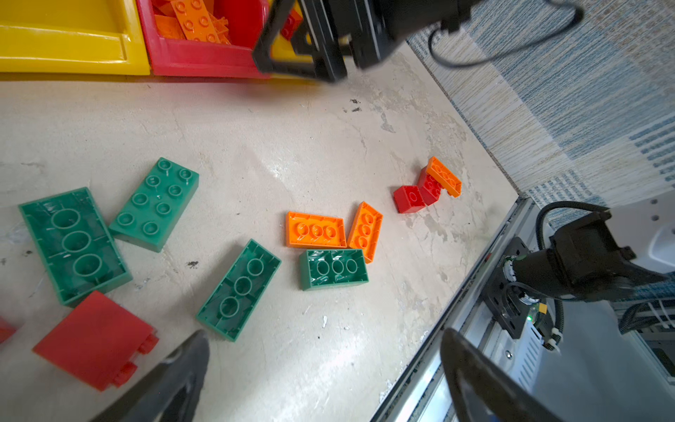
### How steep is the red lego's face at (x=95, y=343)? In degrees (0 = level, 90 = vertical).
1 degree

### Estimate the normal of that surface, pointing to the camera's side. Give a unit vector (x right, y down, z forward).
[0.49, -0.41, -0.77]

